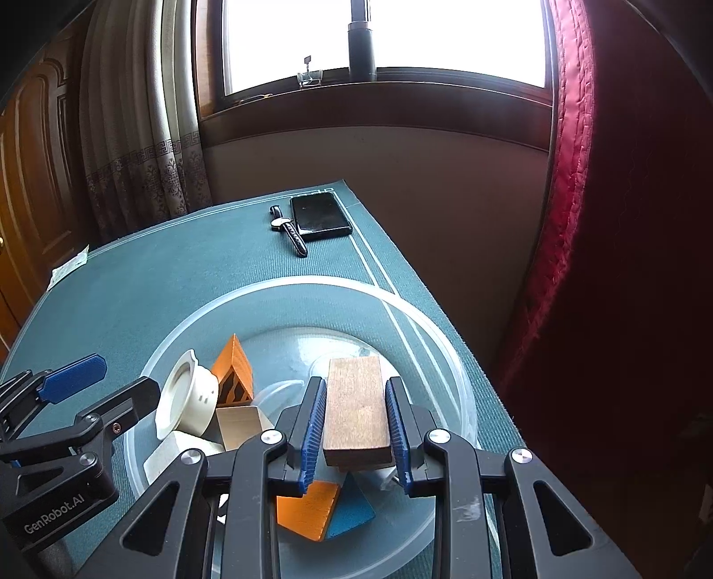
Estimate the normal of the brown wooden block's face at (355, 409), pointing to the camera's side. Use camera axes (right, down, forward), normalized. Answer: (-0.02, -0.75, -0.66)
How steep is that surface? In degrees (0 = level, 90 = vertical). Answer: 3 deg
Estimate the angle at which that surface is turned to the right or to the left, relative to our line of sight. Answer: left by 2 deg
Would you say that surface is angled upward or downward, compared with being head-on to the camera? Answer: up
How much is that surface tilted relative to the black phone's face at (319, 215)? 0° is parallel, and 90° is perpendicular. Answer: 3 deg
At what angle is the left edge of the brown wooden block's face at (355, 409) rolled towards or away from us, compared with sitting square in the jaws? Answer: away by 1 deg
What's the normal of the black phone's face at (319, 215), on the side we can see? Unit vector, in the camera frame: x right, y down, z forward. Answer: (0.00, -0.78, -0.62)
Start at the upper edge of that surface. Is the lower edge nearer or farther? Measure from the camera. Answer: nearer
